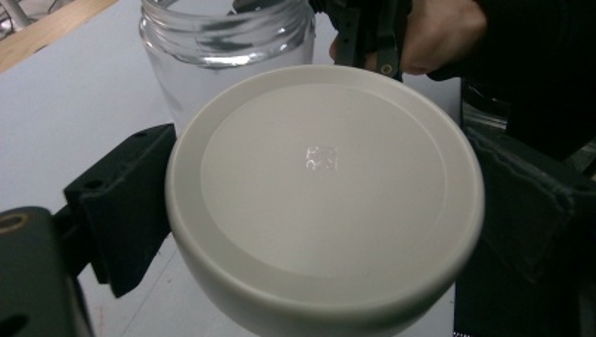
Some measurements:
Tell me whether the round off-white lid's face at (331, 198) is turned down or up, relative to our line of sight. up
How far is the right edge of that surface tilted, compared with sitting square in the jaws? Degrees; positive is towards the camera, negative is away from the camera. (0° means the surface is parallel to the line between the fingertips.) 1
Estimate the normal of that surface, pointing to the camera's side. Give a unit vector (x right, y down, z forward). x=-0.02, y=-0.55, z=-0.83
